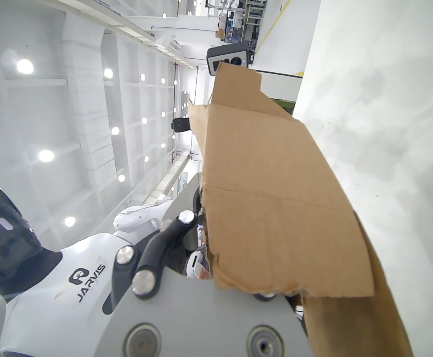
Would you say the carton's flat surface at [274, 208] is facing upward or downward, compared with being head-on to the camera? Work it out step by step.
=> Normal (right, down, forward): x=0.17, y=-0.53, z=-0.83
Result: Up.
